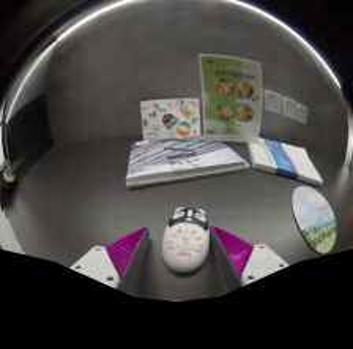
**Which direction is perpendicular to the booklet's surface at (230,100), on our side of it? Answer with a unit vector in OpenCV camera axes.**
(-0.12, 0.58, -0.81)

